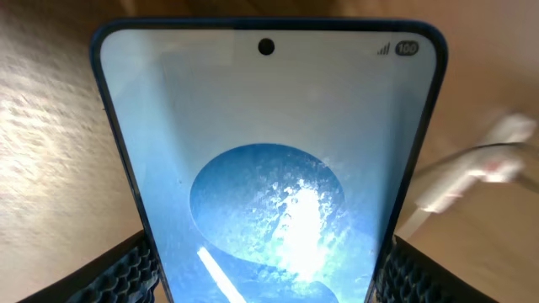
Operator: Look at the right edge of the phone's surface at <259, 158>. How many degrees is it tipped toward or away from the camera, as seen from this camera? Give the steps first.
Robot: Normal (right, down, forward): [-0.05, 0.49, -0.87]
Result: 5° toward the camera.
